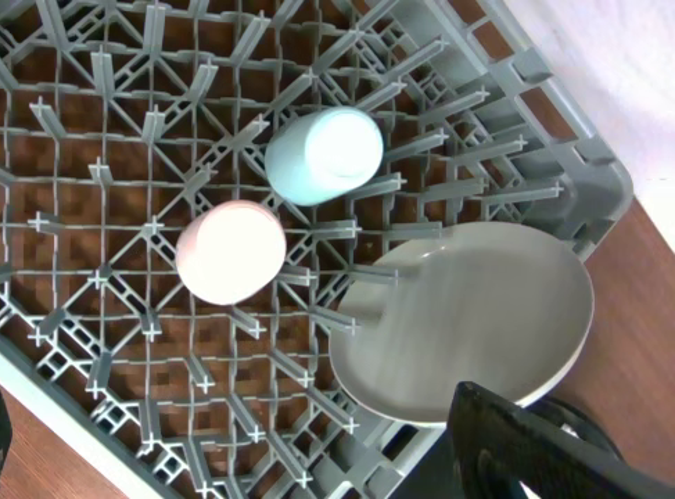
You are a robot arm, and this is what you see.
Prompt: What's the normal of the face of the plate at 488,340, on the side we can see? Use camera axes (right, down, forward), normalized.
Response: x=-0.65, y=-0.66, z=-0.38

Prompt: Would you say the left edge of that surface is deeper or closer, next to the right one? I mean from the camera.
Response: Deeper

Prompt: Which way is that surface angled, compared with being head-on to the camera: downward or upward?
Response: Up

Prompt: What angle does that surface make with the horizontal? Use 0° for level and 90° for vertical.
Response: 86°

